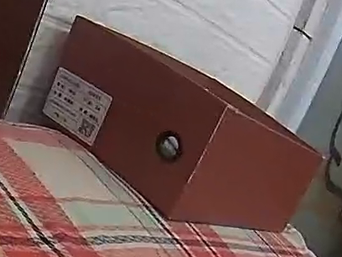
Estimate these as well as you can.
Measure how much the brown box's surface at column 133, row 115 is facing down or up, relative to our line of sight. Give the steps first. Normal (right, down, forward): [-0.50, -0.12, -0.86]
Result: 9° up
